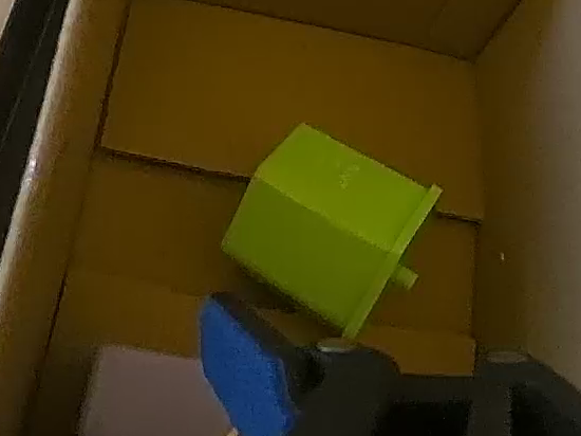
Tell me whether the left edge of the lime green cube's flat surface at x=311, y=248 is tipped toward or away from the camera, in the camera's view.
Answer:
Away from the camera
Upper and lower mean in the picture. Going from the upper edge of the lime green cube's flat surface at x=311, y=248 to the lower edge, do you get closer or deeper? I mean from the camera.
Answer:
Deeper
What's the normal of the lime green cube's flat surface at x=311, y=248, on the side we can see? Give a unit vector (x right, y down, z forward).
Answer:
x=-0.23, y=0.30, z=-0.92
